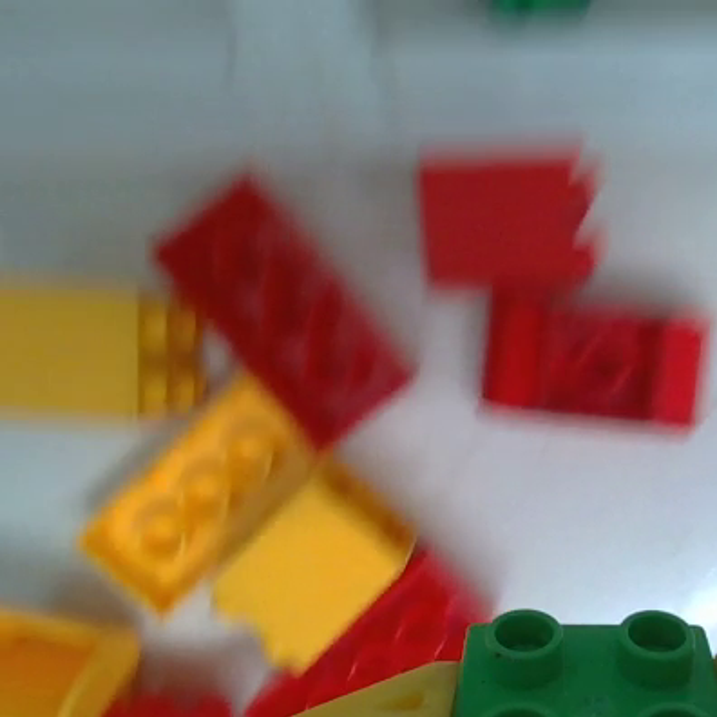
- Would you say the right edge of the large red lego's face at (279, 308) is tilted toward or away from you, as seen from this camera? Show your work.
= Normal (right, down, forward): [-0.12, 0.01, -0.99]
Result: toward me
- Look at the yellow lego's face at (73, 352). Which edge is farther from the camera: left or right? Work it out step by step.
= Normal (right, down, forward): [-0.17, 0.04, -0.99]
Result: the left edge
